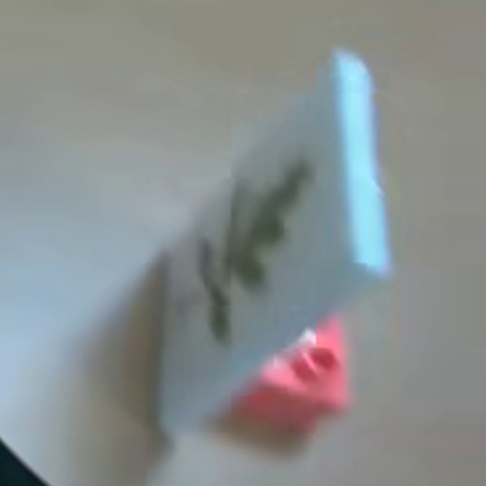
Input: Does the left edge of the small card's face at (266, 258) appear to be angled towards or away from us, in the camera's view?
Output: away
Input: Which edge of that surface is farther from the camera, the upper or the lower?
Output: upper
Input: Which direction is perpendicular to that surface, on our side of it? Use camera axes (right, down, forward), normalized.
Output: [-0.91, -0.23, -0.34]
